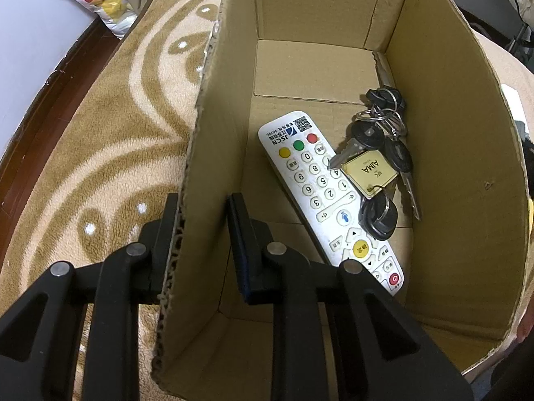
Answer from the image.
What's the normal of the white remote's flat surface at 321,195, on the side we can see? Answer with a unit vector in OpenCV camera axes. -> [0.11, -0.24, -0.96]
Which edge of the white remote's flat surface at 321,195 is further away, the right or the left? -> The right edge.
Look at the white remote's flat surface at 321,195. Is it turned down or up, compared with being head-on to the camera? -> Up.
